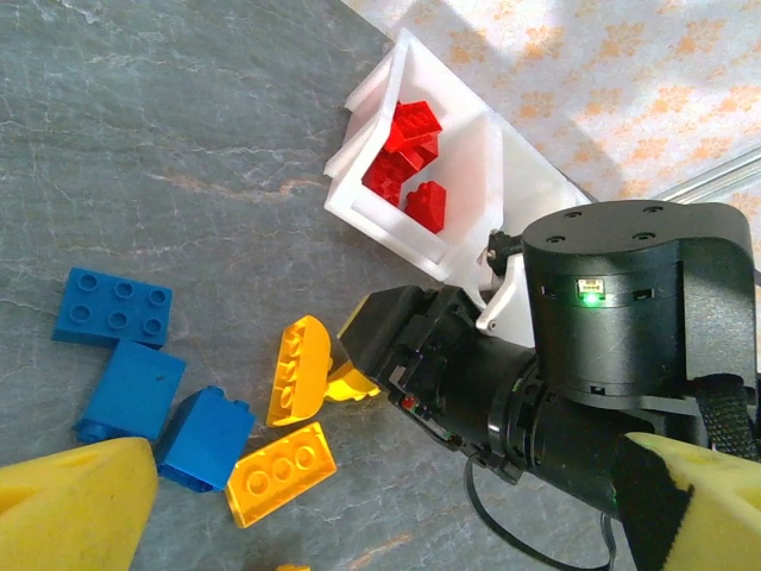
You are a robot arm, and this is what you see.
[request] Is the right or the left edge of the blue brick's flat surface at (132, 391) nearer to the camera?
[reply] Left
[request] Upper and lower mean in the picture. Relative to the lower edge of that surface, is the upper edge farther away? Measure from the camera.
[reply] Yes
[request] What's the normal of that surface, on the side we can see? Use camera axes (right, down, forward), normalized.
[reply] x=0.63, y=-0.36, z=-0.69
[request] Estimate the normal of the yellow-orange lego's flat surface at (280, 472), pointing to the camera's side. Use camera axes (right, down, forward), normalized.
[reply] x=0.66, y=-0.31, z=-0.68
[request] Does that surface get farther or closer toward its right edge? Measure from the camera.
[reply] Farther
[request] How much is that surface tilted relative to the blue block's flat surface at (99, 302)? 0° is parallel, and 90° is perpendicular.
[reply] 2°
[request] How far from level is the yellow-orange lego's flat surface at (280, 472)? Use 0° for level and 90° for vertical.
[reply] 3°
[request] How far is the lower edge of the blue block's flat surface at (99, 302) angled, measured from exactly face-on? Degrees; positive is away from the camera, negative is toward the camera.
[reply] -18
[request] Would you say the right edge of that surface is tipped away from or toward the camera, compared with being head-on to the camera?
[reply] Away
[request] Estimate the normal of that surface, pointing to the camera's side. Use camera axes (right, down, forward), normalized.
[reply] x=0.64, y=-0.32, z=-0.70
